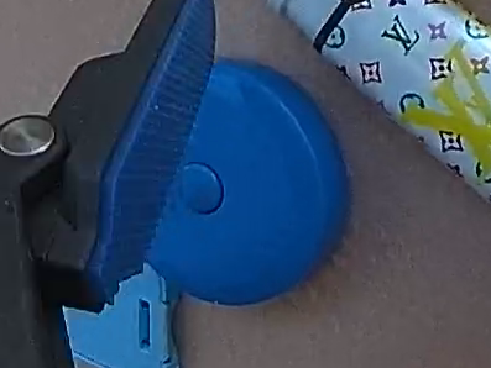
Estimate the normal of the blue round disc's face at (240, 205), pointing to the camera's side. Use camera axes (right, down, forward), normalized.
[-0.50, 0.22, -0.84]

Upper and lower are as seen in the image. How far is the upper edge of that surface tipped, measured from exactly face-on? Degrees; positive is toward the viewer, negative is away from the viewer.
17

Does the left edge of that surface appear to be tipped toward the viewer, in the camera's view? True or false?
false

